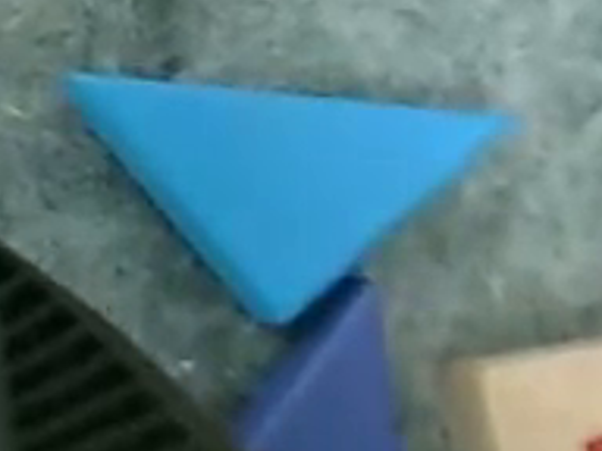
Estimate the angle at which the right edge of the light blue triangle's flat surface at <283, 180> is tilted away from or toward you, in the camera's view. 20° away
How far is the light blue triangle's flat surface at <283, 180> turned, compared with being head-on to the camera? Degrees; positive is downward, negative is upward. -7
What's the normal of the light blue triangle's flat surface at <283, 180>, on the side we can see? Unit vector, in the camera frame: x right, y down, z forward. (0.35, -0.08, -0.93)
